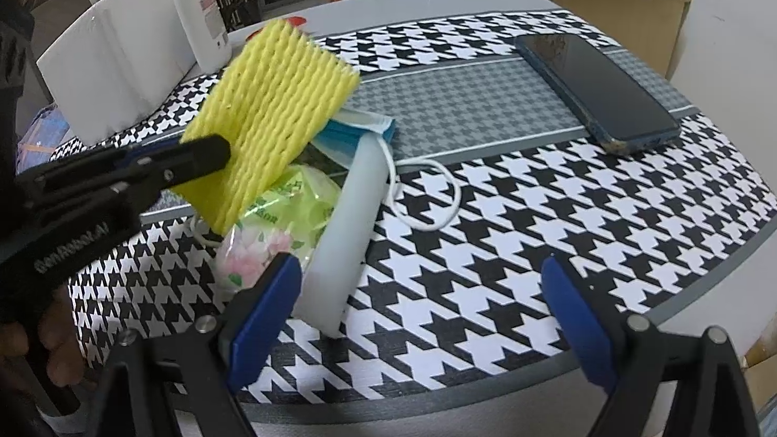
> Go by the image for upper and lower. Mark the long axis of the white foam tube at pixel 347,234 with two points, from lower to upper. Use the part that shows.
315,331 and 382,136
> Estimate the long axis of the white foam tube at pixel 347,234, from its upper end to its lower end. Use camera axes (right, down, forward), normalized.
(-0.23, 0.83, -0.50)
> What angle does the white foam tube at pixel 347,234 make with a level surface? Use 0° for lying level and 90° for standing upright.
2°.
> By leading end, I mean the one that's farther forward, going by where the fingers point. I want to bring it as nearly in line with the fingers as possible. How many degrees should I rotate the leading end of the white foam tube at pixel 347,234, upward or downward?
Turn it down by 34°.
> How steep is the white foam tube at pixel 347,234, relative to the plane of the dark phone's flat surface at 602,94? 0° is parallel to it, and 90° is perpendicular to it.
2°.
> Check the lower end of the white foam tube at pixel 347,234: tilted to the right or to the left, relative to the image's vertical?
Left.
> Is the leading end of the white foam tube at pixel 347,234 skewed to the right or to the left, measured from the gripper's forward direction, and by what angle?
Right by 12°.
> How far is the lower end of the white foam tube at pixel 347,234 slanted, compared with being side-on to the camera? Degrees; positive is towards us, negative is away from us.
28
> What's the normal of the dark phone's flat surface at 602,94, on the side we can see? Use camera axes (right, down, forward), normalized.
(-0.17, -0.57, -0.80)
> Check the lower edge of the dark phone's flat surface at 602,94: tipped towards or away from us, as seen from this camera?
Towards.
